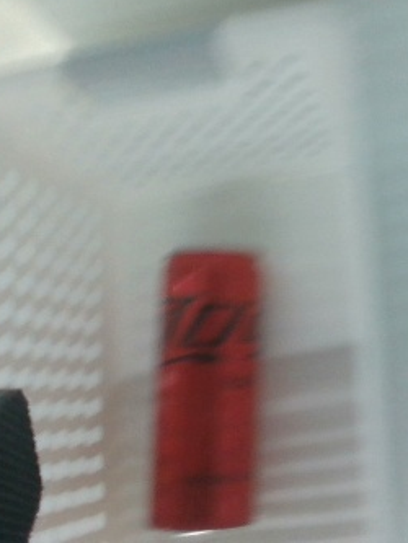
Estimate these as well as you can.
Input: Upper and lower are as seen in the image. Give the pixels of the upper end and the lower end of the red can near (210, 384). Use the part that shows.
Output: (213, 248) and (205, 530)
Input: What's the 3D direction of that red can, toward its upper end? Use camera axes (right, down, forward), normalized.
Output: (0.03, -0.97, 0.23)
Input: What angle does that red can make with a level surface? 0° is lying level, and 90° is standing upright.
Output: 5 deg
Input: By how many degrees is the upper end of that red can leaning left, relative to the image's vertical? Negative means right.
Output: -2
